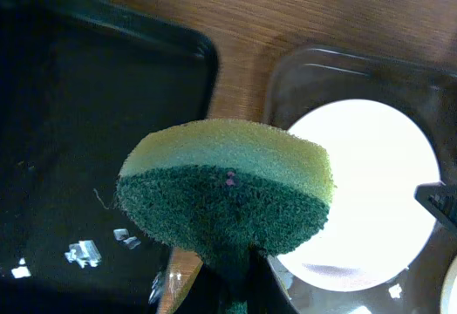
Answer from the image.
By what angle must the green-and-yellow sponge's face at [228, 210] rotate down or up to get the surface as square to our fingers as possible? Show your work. Normal (right, down, forward): (-0.07, 0.62, -0.78)
Fingers: (0.04, -0.44, 0.90)
Result: turn it 12 degrees up
